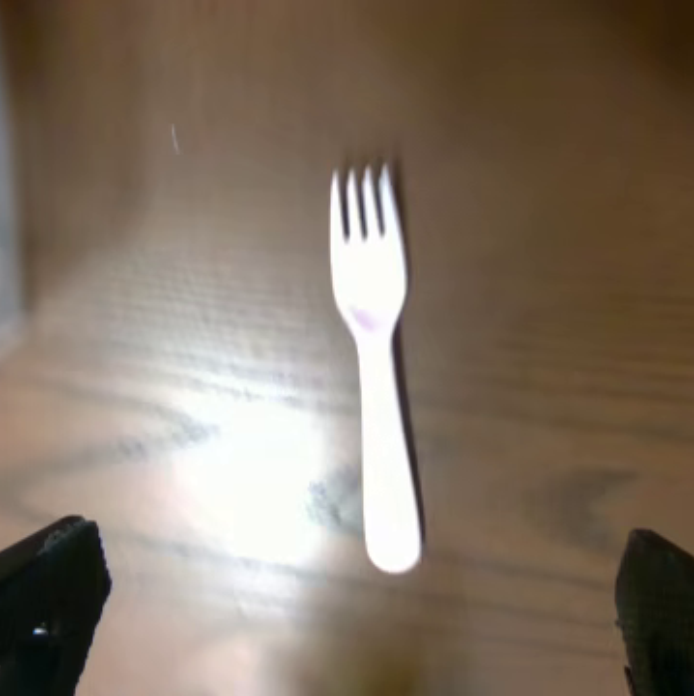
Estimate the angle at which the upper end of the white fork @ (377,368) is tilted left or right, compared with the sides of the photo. left by 6°
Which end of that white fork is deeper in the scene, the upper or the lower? lower
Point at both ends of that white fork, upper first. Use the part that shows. (358,169) and (397,571)
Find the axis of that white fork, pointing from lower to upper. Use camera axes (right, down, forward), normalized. [-0.11, -0.93, -0.34]
